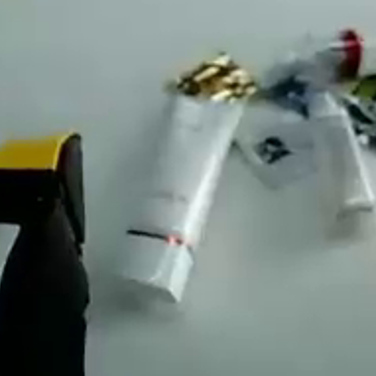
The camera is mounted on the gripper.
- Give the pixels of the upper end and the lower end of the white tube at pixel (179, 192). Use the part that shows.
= (215, 91) and (146, 292)
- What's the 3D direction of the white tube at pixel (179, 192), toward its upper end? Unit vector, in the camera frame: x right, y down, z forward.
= [0.25, -0.72, 0.65]
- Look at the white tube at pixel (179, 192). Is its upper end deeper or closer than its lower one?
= Deeper.
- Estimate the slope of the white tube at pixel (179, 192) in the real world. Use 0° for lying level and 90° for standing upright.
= 7 degrees.
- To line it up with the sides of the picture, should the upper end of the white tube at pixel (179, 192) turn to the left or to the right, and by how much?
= Turn it 19 degrees to the left.
